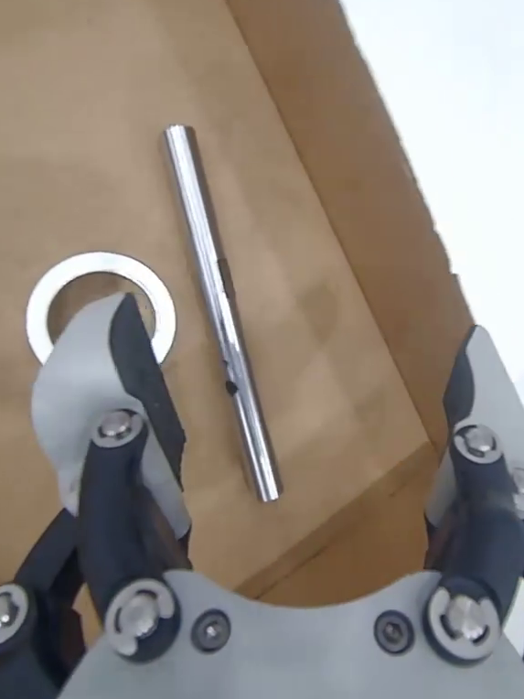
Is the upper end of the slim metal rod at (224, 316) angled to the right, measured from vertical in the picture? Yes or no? no
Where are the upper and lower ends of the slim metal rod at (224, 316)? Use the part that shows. (178, 124) and (270, 501)
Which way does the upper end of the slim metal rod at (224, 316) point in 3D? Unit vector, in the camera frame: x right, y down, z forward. x=-0.23, y=-0.96, z=-0.13
